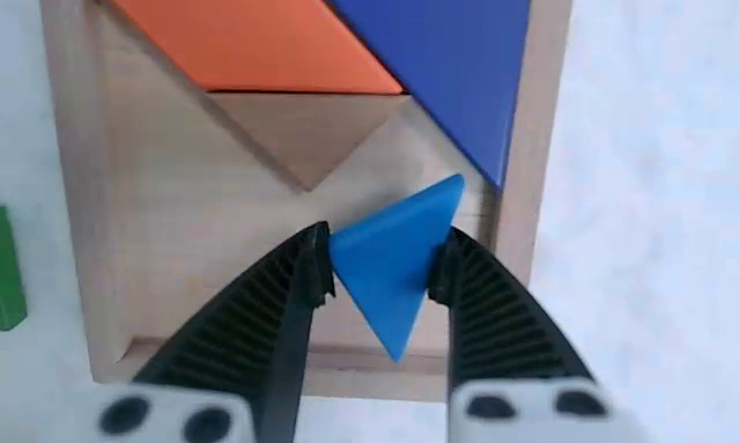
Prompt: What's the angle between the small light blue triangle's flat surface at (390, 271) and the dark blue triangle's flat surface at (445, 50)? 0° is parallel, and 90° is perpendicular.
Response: 11 deg.

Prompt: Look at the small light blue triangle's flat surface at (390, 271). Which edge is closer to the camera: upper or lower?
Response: Upper.

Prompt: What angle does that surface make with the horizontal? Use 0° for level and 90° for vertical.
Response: 11 deg.

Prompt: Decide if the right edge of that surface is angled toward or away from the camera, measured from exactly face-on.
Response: Away.

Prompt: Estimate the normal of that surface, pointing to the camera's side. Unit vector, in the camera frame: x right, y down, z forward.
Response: [0.14, 0.48, -0.87]

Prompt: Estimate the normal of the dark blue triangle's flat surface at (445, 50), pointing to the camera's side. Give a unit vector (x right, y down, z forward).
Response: [-0.03, 0.41, -0.91]

